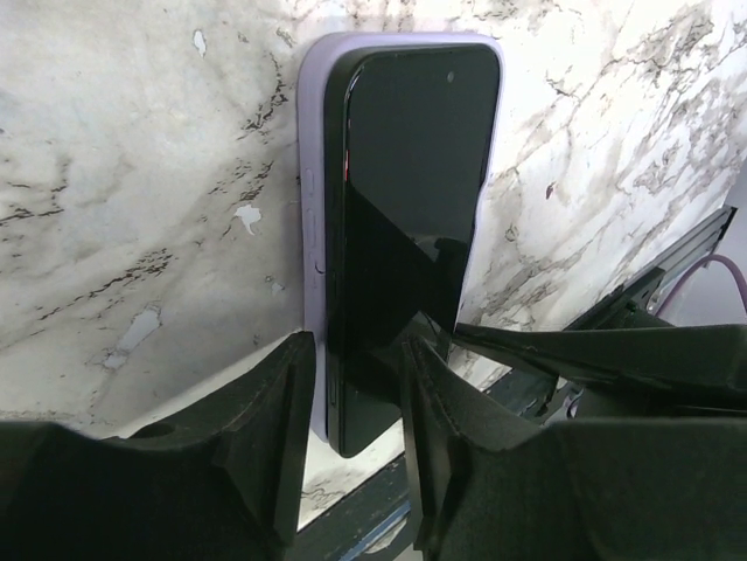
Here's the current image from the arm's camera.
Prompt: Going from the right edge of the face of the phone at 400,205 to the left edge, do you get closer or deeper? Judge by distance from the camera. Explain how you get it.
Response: Normal (right, down, forward): (0.68, 0.43, -0.59)
Result: closer

